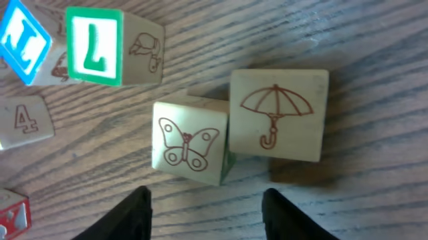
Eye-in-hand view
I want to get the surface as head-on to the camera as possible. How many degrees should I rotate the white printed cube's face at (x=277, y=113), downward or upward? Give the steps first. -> Normal (right, down, forward): [-0.31, 0.20, -0.93]
Result: Turn it 10 degrees up.
